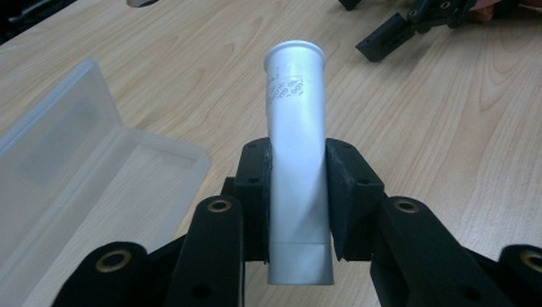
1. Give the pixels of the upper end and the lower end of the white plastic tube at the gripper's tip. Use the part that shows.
x=295, y=41 and x=300, y=284
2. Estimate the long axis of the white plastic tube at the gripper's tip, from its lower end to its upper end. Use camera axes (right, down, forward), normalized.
[0.01, -0.96, 0.29]
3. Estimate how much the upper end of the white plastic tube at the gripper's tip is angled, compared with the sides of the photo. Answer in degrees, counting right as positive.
-1
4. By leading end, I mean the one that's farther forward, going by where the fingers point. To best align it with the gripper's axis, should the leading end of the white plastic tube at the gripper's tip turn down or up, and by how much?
turn it 55° down
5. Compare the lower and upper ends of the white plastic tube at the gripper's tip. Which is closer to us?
the lower end
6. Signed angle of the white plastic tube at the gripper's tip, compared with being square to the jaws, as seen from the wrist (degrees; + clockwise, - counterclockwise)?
0
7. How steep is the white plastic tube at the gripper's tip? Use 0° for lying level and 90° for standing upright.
16°
